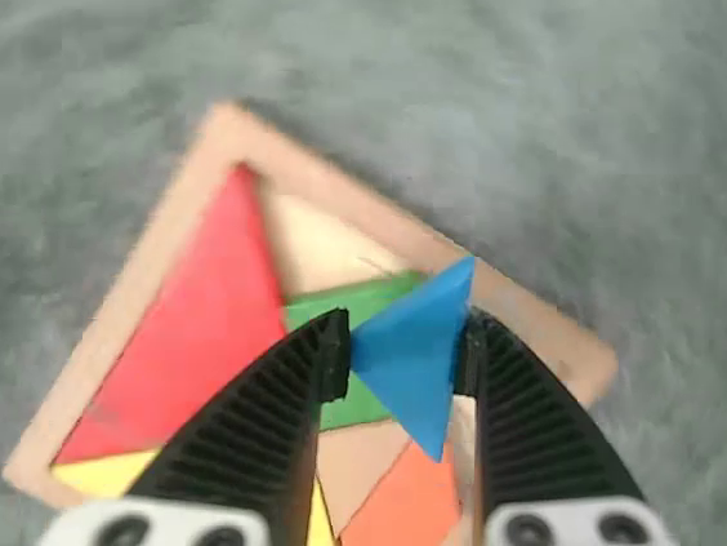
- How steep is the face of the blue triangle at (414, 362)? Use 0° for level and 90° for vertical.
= 17 deg
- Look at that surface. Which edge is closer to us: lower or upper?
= Upper
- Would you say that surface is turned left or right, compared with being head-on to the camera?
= Left
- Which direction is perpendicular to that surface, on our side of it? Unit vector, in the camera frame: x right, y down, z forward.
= (-0.24, 0.45, -0.86)
